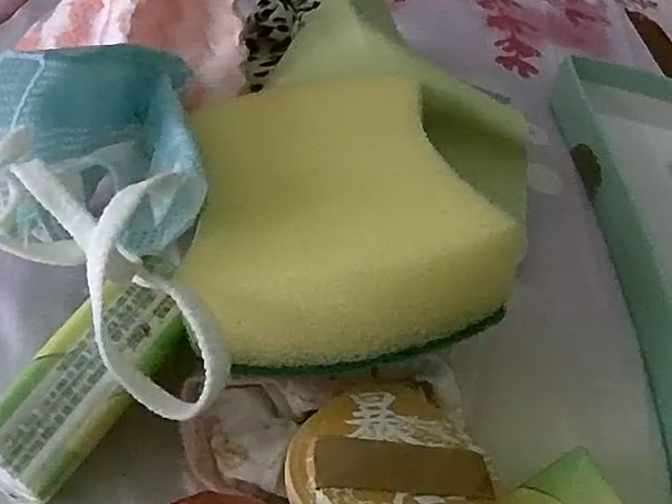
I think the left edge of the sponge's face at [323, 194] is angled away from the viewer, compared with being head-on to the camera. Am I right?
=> Yes.
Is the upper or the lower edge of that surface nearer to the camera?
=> Lower.
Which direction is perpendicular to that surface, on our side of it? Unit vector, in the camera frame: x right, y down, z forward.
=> (-0.10, -0.77, -0.63)
